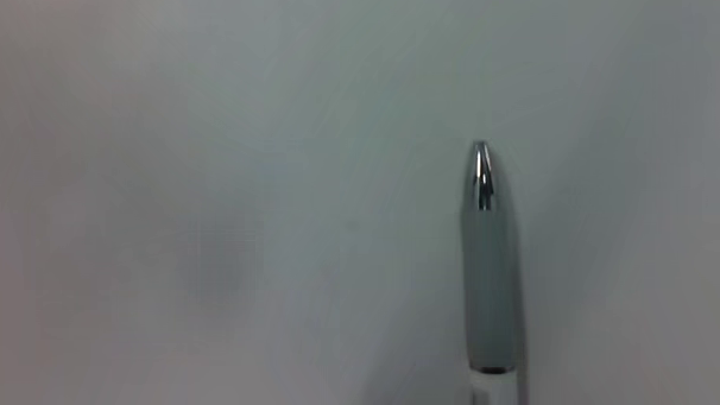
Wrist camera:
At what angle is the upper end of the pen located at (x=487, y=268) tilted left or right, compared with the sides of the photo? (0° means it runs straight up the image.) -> 4 degrees left
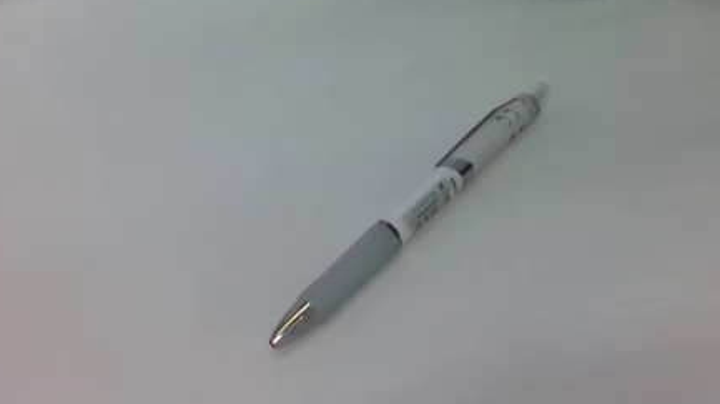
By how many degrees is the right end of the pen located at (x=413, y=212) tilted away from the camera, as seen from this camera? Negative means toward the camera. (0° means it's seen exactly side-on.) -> 32
